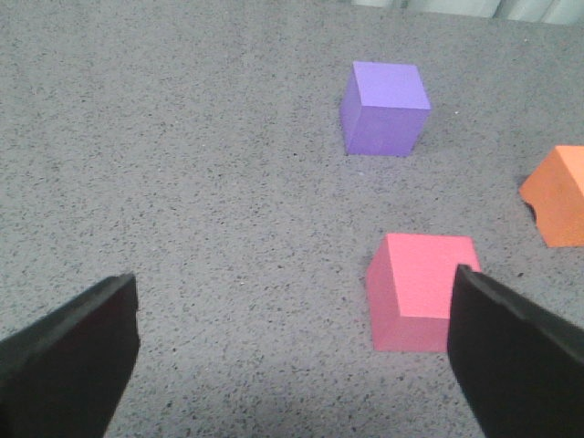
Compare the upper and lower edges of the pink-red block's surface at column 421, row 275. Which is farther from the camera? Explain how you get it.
Normal (right, down, forward): [0.10, -0.57, -0.81]
Result: Upper
